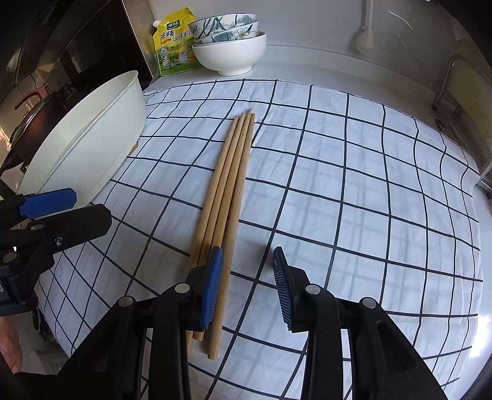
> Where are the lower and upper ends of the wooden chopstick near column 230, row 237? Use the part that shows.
column 212, row 359 and column 253, row 113
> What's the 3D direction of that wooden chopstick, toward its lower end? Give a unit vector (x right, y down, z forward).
x=-0.13, y=0.86, z=-0.49
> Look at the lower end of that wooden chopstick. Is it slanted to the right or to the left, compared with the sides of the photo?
to the left
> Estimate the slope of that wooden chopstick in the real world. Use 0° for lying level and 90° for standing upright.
1°
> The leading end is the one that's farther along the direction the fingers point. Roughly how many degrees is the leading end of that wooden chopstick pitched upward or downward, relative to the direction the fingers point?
49° upward
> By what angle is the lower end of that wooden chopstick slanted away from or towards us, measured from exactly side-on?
28° towards us
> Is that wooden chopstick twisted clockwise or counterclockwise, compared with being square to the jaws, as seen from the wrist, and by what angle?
9° clockwise
